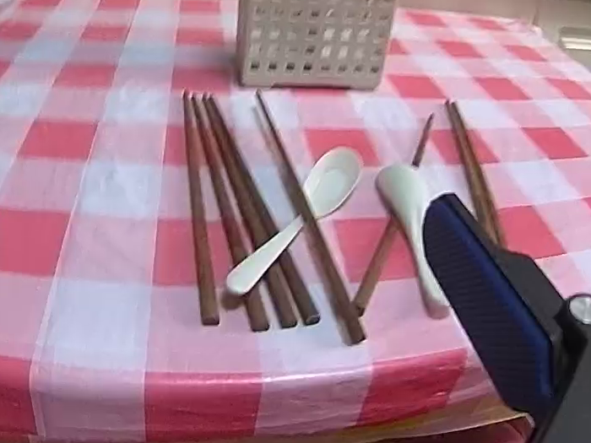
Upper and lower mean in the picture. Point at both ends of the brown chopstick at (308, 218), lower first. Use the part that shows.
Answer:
(359, 342) and (255, 92)
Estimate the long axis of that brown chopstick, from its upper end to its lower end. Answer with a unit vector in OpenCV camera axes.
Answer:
x=0.25, y=0.66, z=-0.71
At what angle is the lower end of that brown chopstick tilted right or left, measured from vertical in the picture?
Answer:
22° right
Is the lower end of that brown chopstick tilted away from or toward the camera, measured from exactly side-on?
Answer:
toward
